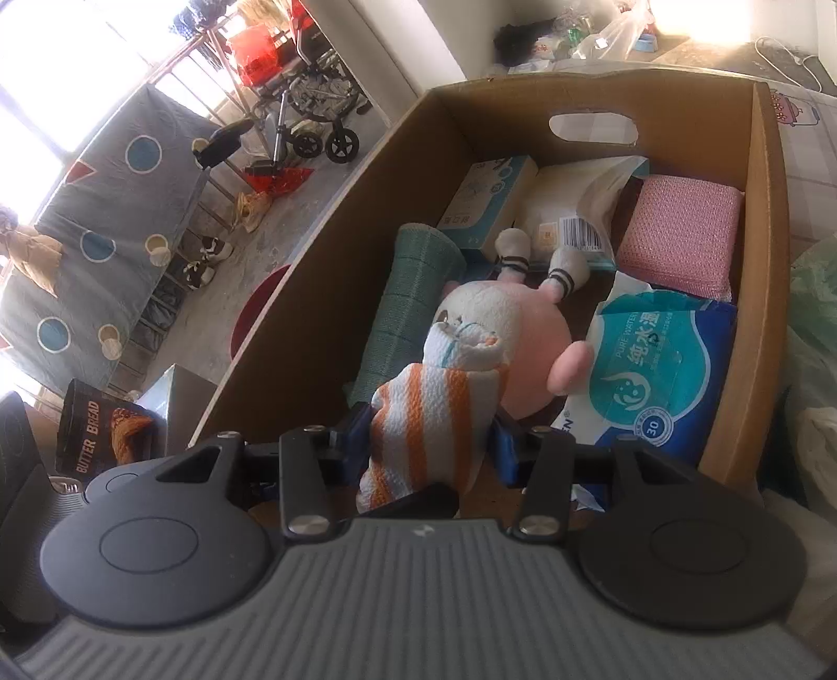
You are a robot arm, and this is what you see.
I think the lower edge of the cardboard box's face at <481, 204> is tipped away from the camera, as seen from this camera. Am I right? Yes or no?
No.
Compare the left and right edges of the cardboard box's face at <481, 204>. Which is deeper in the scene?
The left edge.
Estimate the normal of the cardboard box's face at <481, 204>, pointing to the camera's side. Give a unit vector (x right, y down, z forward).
[-0.62, -0.46, -0.64]
